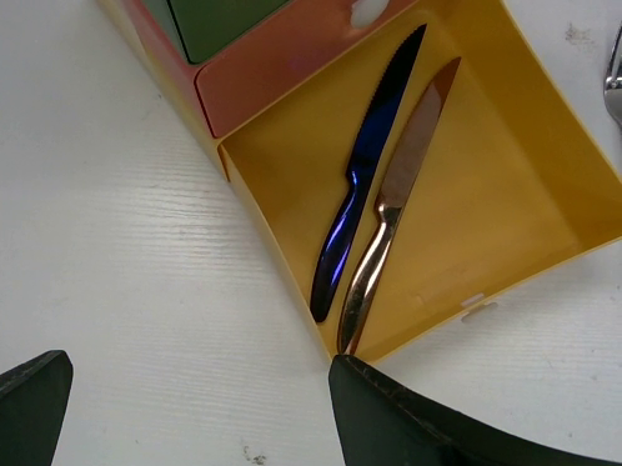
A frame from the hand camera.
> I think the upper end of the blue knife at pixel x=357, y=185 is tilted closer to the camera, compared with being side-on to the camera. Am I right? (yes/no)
no
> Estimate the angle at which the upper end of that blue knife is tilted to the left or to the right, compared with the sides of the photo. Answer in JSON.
{"direction": "right", "degrees": 19}
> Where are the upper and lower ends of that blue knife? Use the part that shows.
x=411, y=26 and x=312, y=320
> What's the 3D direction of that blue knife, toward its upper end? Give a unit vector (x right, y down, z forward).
x=0.30, y=-0.93, z=0.23
